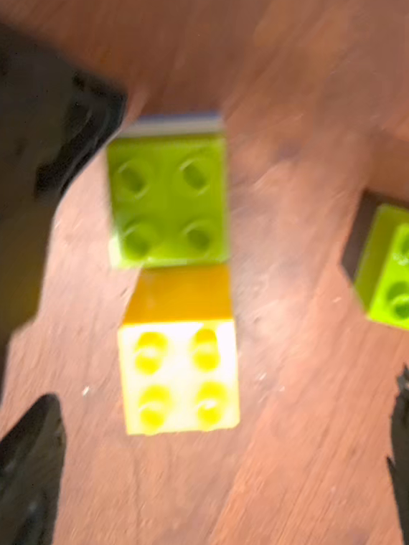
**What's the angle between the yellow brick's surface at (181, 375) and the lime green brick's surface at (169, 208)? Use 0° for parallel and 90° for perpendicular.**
1 deg

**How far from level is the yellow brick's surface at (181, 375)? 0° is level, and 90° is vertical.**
1 deg

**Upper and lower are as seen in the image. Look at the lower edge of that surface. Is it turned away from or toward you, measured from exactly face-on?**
away

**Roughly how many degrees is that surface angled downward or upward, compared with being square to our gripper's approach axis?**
16 deg up

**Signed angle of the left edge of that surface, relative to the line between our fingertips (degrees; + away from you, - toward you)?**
-3

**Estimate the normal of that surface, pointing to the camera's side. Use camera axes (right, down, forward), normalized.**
[-0.03, 0.40, -0.92]

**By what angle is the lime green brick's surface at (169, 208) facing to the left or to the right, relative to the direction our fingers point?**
3 deg right

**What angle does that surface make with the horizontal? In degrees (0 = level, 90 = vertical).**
1 deg

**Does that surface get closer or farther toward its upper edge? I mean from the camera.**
closer

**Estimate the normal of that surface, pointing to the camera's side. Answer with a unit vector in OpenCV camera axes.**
[-0.02, 0.39, -0.92]

